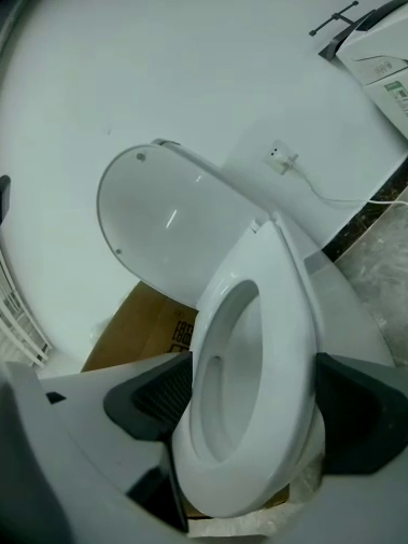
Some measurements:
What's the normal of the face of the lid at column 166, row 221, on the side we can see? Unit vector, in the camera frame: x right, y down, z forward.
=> (-0.35, 0.53, -0.77)
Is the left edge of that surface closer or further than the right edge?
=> Further
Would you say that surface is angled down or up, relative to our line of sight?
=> Down
